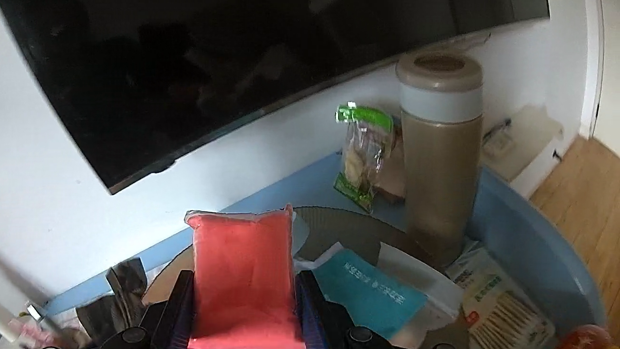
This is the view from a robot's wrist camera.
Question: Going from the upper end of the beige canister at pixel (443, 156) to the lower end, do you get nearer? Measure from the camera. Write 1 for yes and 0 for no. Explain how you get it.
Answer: Ends: lower (430, 263); upper (439, 49)
Axis, upper to lower (right, down, forward): x=0.21, y=0.79, z=0.57
Result: 0

